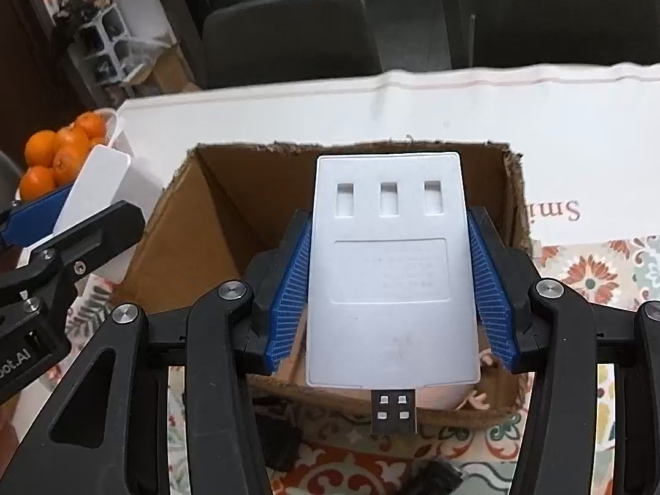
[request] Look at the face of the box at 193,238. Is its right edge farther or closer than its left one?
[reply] farther
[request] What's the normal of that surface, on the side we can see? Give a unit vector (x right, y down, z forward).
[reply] (0.92, 0.07, -0.38)
